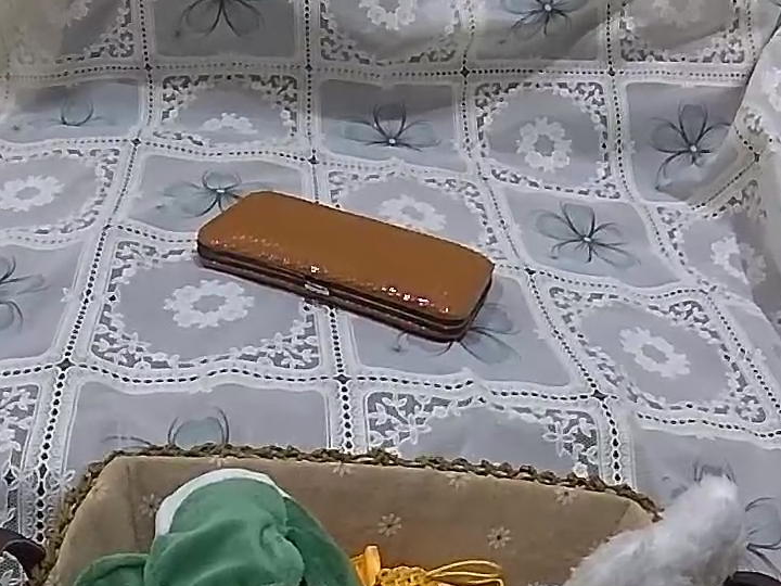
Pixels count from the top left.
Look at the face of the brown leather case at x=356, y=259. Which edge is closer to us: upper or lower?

the lower edge

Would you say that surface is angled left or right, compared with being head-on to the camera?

right

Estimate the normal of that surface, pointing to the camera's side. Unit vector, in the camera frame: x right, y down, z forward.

x=0.13, y=-0.82, z=-0.55

